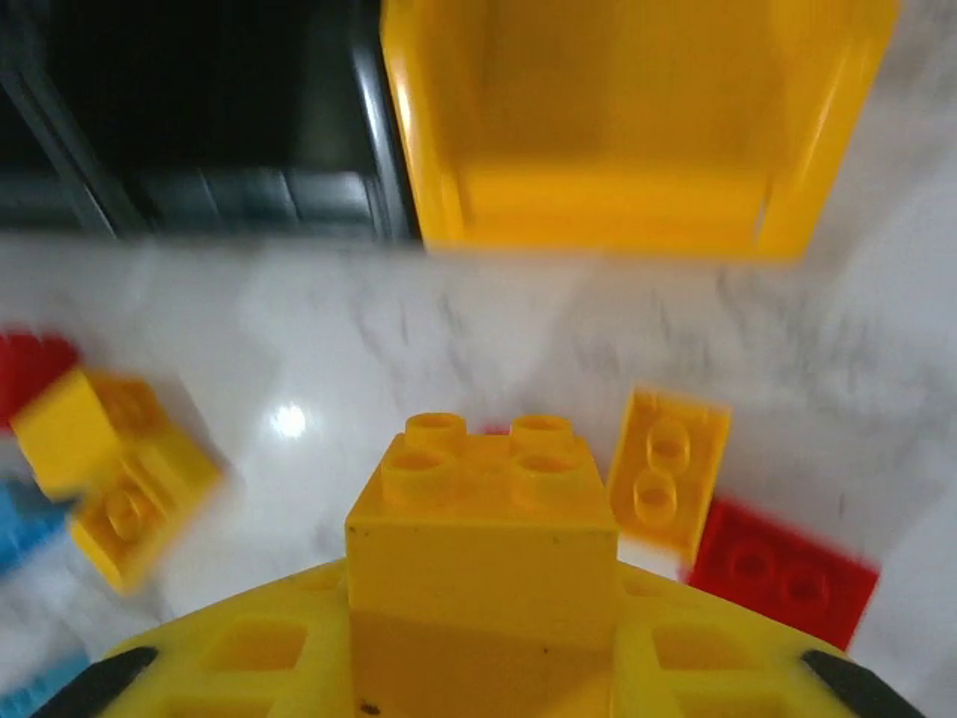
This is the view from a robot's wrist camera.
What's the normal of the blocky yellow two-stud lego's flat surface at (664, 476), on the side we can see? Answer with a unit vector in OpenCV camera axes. (-0.30, -0.11, -0.95)
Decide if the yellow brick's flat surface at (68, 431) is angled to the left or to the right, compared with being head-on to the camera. To the left.
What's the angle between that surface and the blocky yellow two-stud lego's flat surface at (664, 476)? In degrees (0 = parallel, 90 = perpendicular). 5 degrees.
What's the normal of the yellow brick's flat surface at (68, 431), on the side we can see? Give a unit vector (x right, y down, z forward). (-0.21, -0.08, -0.97)
